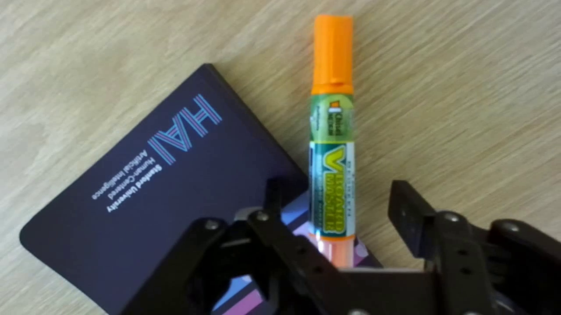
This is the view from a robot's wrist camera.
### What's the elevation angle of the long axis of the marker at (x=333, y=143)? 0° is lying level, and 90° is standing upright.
11 degrees.

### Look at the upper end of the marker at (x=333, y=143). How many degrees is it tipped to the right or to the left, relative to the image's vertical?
0 degrees.

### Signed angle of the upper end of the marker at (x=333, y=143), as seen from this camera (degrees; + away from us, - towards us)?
-1

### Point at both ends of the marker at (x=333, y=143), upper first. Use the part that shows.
(x=332, y=14) and (x=333, y=266)

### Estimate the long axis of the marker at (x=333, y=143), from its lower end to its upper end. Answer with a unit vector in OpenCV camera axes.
[-0.01, -1.00, -0.06]

